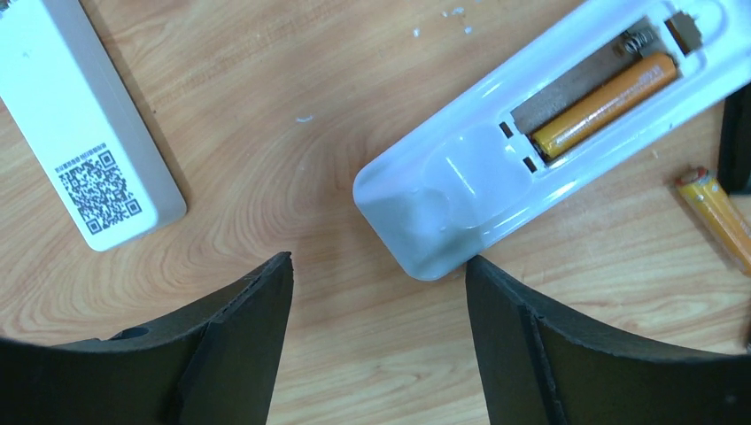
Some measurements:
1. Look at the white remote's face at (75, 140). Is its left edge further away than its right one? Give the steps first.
Normal (right, down, forward): [-0.11, 0.18, -0.98]
Result: Yes
